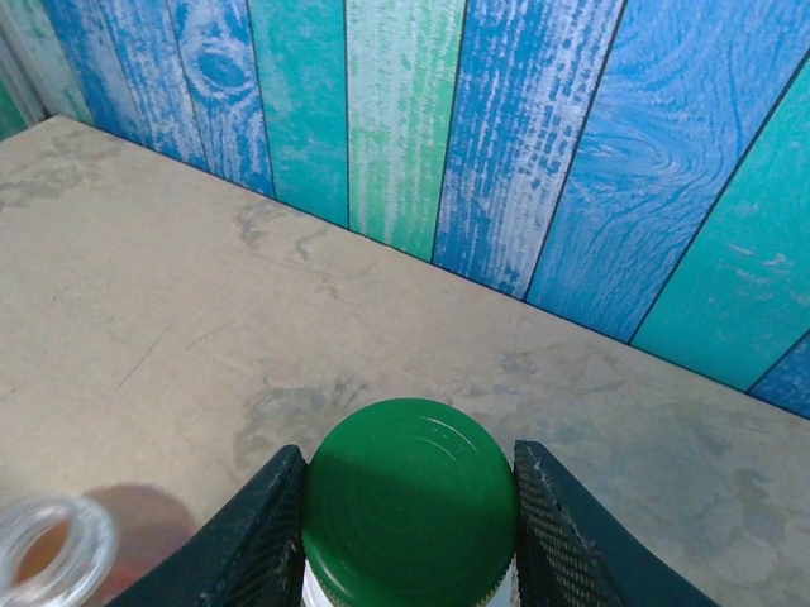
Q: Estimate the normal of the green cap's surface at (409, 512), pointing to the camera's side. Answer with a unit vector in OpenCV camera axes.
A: (0.02, -0.56, -0.83)
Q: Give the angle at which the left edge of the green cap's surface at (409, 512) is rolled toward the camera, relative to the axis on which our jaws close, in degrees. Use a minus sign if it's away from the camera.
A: 2
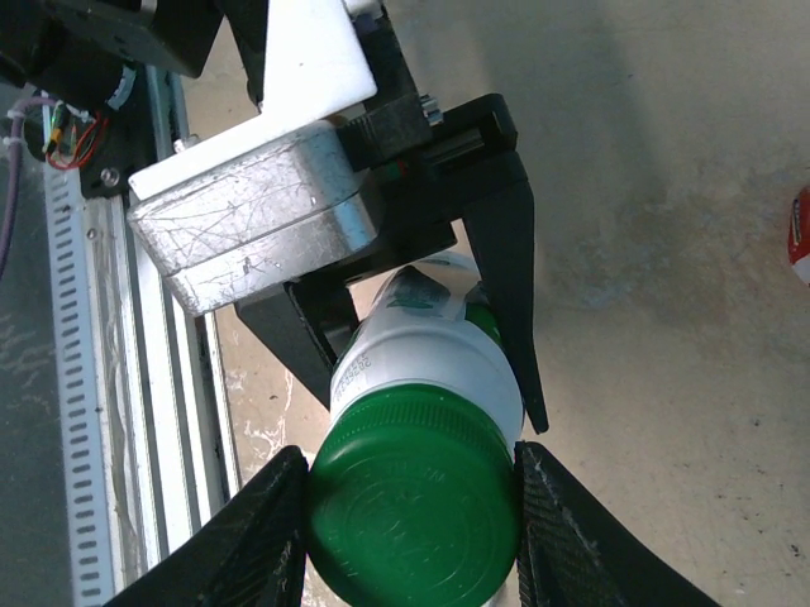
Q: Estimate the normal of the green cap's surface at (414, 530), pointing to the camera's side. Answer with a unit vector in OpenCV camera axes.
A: (-0.05, 0.15, -0.99)
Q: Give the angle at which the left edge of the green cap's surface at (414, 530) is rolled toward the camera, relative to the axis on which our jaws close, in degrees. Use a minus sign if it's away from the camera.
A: -2
